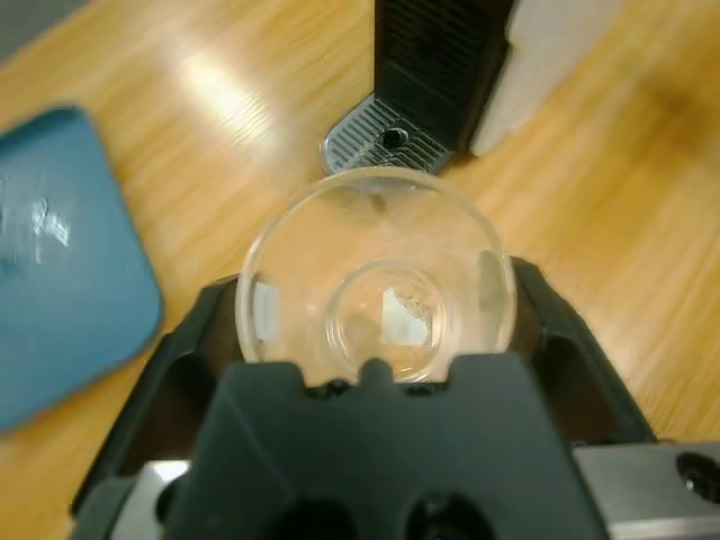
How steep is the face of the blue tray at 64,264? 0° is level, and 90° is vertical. 1 deg
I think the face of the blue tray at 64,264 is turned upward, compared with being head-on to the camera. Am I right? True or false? true
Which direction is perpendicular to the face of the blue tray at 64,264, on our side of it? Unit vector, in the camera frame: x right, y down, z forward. (-0.04, -0.34, -0.94)
